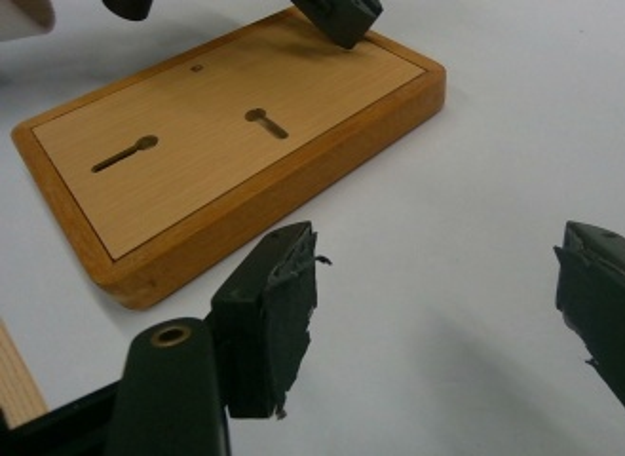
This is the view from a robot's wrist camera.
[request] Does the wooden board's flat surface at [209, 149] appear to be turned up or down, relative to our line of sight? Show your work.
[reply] Normal (right, down, forward): x=-0.21, y=-0.59, z=-0.78
Result: Up
